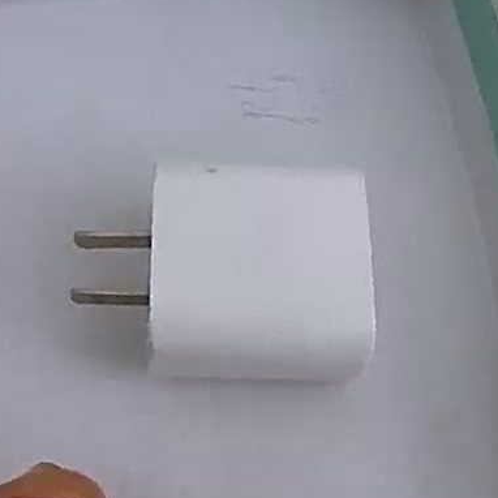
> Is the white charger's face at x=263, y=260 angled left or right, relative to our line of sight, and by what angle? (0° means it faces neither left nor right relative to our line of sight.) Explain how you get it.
Normal (right, down, forward): (0.09, -0.35, -0.93)
Result: 6° right
